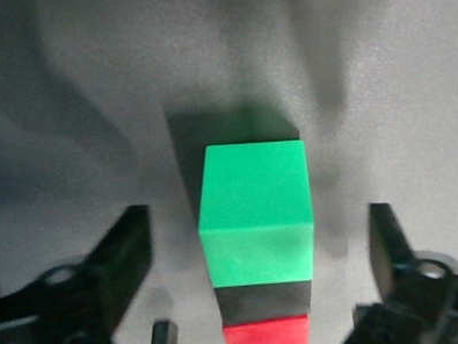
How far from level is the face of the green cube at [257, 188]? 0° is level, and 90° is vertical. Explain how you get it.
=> Normal (right, down, forward): [-0.08, -0.67, -0.74]
Up: [0.05, 0.78, -0.63]
Result: 87°.
